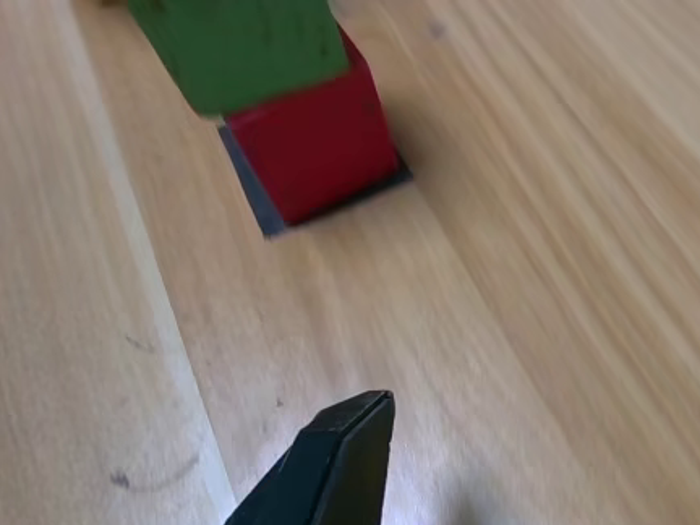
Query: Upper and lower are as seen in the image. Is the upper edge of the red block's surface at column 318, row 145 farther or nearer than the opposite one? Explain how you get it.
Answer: Normal (right, down, forward): x=0.38, y=0.66, z=-0.65
Result: Nearer
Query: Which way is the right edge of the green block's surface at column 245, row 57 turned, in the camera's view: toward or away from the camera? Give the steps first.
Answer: Normal (right, down, forward): x=0.35, y=0.70, z=-0.62
Result: Away
